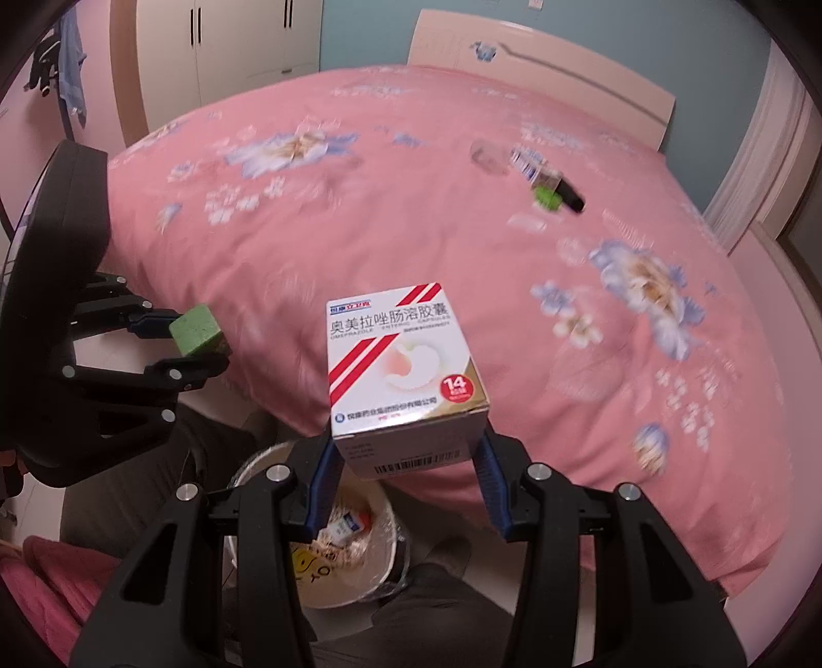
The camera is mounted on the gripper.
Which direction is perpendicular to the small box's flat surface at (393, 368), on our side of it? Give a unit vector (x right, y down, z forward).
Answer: x=-0.05, y=-0.66, z=-0.75
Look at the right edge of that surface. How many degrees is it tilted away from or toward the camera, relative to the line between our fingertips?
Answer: toward by 4°
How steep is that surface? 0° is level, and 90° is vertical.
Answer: 12°
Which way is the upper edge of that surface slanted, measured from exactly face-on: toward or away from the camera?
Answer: away
